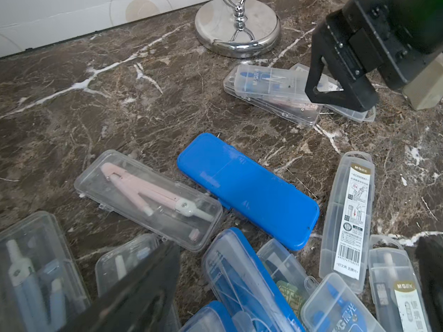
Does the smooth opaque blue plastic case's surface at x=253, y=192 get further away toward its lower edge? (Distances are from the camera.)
Nope
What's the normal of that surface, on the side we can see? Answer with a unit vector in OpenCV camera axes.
(-0.12, -0.44, -0.89)
